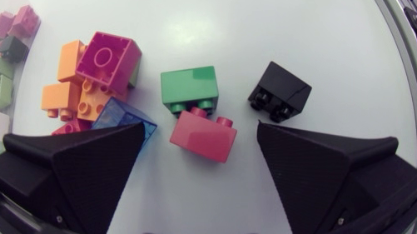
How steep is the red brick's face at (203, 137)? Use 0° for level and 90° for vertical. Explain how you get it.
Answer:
Normal (right, down, forward): (0.02, -0.11, -0.99)
Up: (0.00, -0.17, -0.99)
Result: 4°.
